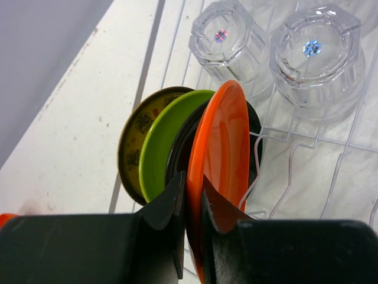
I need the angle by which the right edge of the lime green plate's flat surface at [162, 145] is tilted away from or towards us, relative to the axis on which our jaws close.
40 deg away
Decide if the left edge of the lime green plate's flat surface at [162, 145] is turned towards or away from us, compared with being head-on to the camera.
towards
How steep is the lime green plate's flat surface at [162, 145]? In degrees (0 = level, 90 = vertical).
74 deg
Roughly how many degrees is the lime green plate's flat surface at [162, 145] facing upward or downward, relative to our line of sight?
16 deg down
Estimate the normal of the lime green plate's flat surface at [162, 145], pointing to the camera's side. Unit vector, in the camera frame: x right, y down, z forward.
(0.63, 0.23, -0.74)
